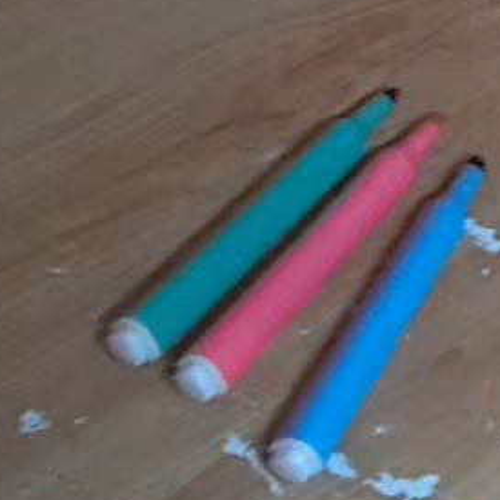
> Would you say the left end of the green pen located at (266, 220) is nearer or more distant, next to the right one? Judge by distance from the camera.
nearer
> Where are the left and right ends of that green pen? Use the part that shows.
(121, 361) and (396, 93)
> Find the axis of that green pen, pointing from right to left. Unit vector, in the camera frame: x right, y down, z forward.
x=-0.63, y=0.63, z=-0.46
